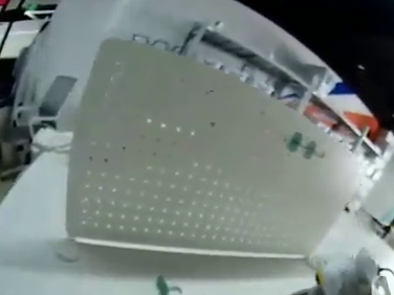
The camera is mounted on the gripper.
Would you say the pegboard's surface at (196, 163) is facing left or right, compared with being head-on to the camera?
right
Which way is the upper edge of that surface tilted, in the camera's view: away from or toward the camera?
toward
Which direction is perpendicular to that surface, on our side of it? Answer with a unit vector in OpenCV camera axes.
(0.24, 0.31, -0.92)
